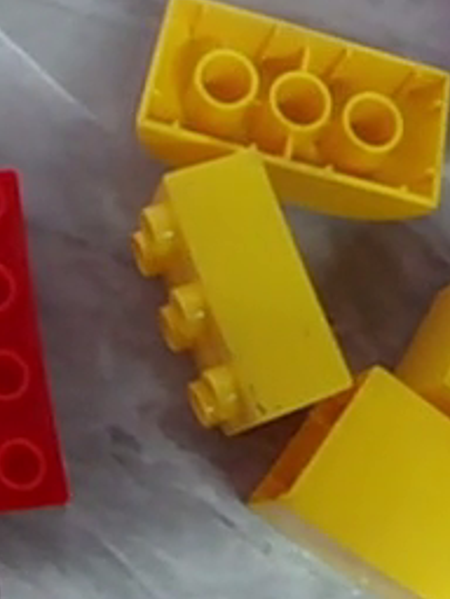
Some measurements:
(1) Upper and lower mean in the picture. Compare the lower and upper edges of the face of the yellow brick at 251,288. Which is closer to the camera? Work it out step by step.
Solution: Normal (right, down, forward): [0.19, -0.21, -0.96]
Result: The lower edge
